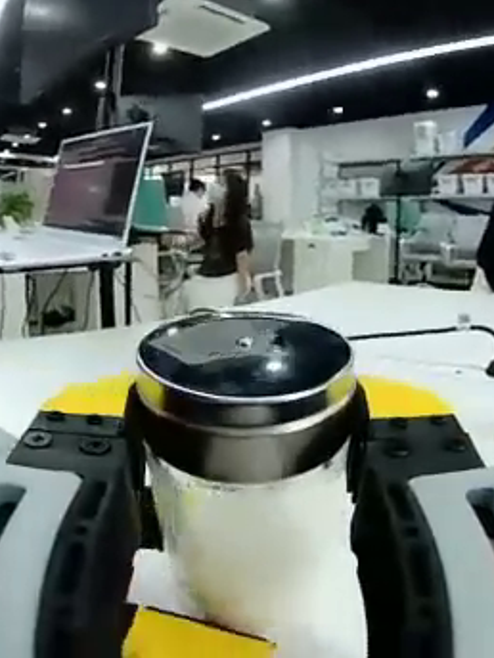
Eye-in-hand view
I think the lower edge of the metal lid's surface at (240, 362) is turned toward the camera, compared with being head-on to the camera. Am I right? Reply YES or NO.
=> YES
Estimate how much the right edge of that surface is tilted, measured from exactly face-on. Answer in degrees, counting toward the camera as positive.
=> -2
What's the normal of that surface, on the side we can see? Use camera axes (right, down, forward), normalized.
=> x=0.03, y=-0.87, z=-0.49
